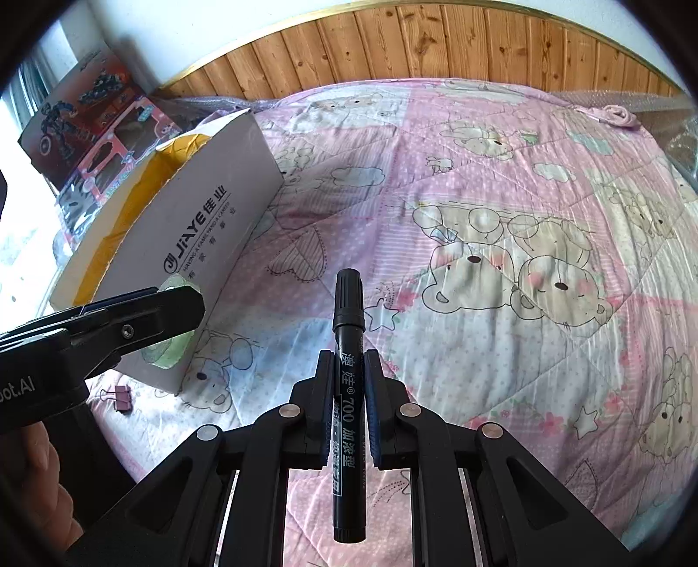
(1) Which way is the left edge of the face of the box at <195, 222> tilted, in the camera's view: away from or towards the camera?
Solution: towards
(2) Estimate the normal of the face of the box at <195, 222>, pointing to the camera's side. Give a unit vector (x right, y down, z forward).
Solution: (0.94, 0.11, -0.33)
